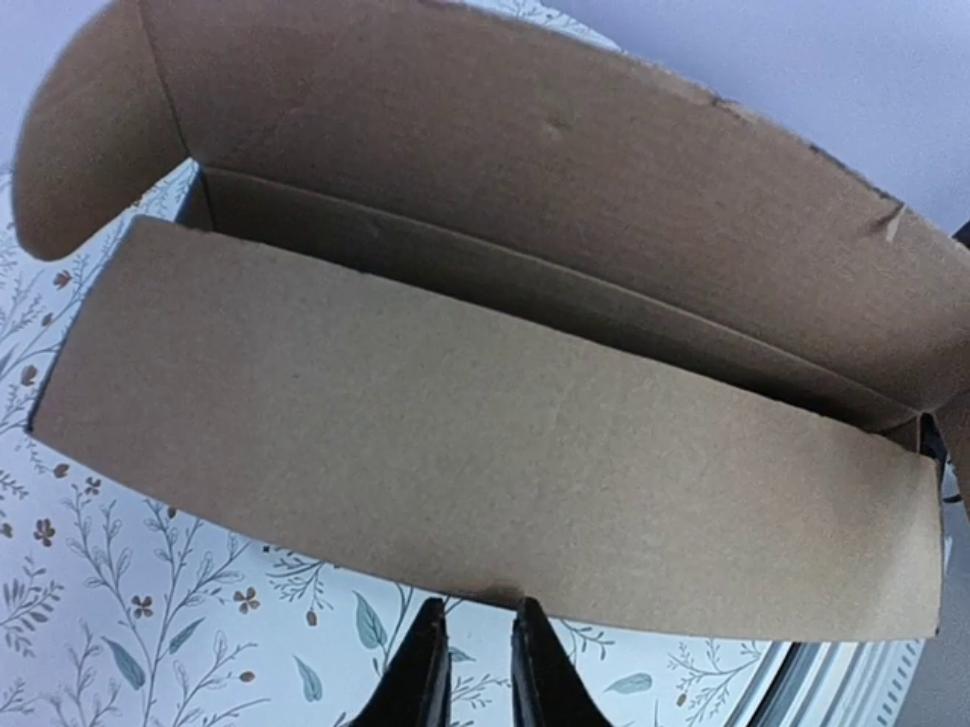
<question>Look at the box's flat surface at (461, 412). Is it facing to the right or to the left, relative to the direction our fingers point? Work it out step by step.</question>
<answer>Normal (right, down, forward): (0.20, -0.30, -0.93)
Fingers: (0.00, -0.43, 0.90)
Result: Right.</answer>
